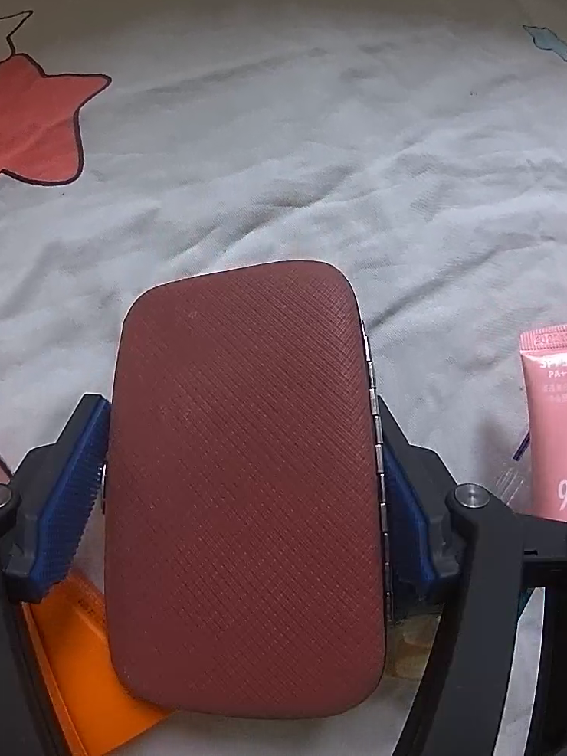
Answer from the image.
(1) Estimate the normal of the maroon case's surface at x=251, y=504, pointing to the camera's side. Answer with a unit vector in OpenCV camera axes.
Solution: x=-0.17, y=-0.27, z=-0.95
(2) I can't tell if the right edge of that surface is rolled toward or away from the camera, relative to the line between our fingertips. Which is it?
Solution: Toward the camera.
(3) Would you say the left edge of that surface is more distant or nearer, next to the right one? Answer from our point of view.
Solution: More distant.
